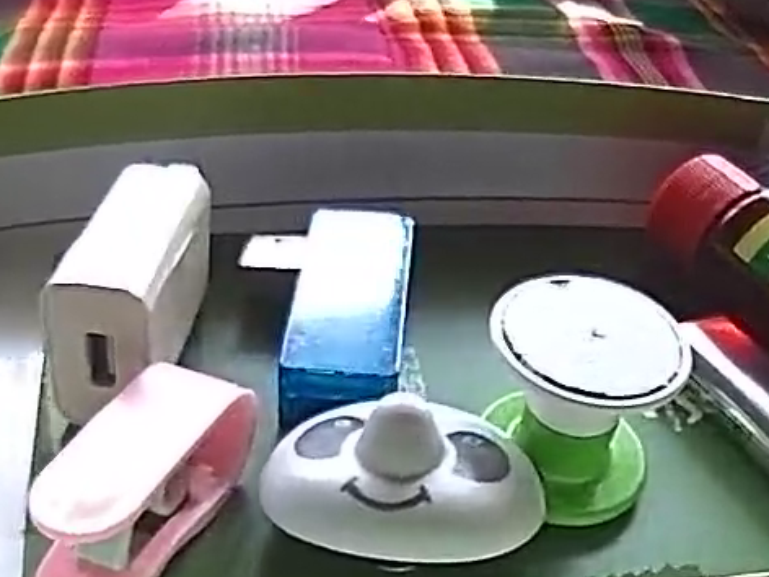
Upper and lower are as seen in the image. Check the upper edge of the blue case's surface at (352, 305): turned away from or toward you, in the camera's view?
away from me
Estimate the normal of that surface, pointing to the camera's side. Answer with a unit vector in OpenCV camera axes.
(0.06, -0.79, -0.62)
